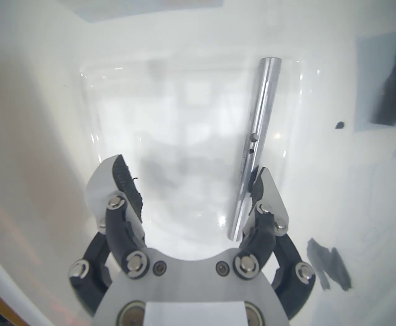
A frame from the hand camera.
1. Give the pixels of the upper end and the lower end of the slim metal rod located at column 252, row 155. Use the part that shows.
column 270, row 57 and column 234, row 241
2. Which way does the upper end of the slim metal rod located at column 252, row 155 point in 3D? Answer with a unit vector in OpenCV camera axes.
(0.06, -0.93, -0.36)
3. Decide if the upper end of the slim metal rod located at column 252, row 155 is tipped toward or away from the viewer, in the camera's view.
Toward.
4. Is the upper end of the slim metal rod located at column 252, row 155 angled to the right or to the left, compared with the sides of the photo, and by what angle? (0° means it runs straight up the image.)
Right by 11°.
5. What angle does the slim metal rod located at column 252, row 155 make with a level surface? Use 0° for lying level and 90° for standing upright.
1°.
